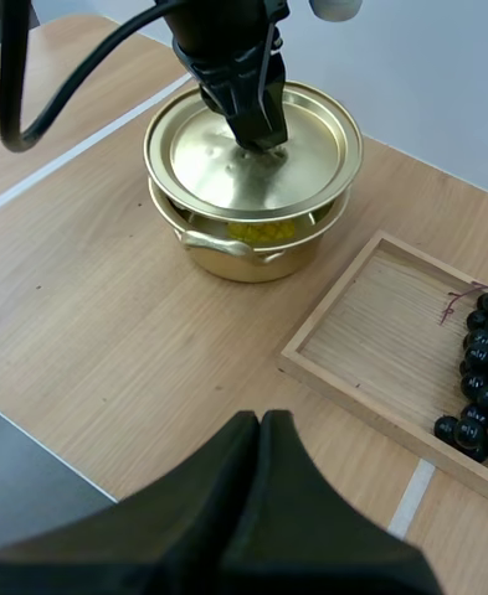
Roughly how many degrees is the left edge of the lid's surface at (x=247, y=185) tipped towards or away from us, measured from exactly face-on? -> away by 1 deg
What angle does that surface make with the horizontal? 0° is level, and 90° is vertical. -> 6 deg
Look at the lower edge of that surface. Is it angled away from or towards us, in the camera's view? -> towards
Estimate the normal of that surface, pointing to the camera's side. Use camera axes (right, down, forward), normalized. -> [-0.04, -0.49, -0.87]
